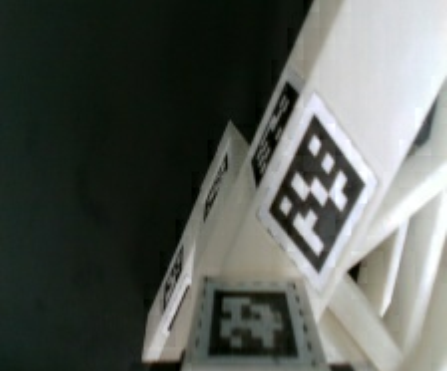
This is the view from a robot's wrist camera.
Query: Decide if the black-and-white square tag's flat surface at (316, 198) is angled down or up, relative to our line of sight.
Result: Down
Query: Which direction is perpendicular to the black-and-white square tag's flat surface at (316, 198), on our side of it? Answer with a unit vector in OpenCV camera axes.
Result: [0.00, 0.29, -0.96]
